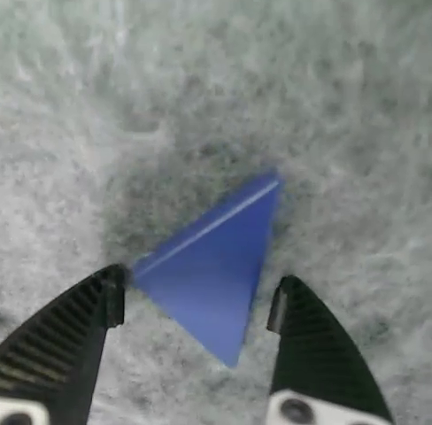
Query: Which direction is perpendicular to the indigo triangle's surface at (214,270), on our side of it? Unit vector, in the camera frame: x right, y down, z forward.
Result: (0.10, 0.52, -0.85)
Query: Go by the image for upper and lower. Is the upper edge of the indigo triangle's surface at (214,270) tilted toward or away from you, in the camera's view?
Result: toward me
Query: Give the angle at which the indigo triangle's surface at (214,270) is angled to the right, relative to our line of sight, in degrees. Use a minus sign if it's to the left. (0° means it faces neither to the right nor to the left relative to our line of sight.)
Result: 7
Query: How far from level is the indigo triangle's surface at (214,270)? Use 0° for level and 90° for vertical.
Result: 1°
